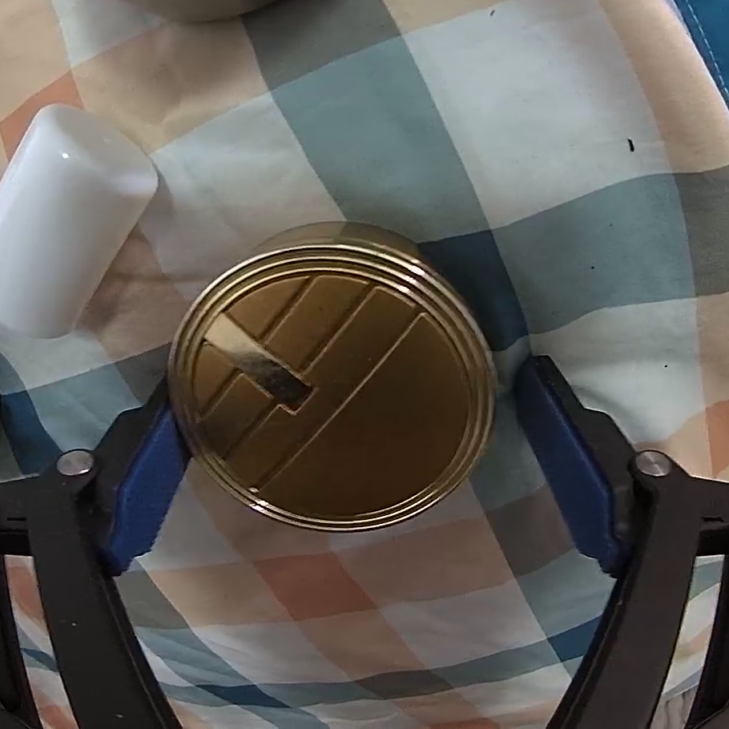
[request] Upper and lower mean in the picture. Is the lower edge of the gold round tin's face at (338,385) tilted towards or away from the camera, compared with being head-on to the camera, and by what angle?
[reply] Away by 24°
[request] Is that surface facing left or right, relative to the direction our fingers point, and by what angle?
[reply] Left by 4°
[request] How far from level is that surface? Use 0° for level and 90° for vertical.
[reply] 4°
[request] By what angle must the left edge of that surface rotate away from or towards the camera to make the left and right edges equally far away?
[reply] Turn it towards the camera by 7°
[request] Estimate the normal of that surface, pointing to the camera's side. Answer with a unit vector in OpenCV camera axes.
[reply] x=-0.07, y=0.36, z=-0.93
